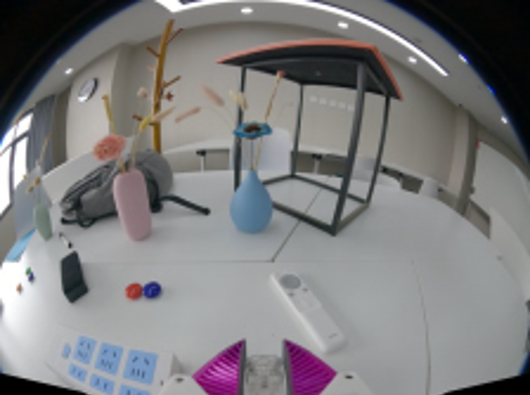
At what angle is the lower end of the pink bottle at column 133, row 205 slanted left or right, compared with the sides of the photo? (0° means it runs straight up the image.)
right by 13°

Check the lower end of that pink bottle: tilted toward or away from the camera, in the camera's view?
away

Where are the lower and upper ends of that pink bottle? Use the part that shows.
column 141, row 239 and column 126, row 171

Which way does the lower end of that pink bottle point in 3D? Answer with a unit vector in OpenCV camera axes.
[-0.05, 0.94, 0.35]

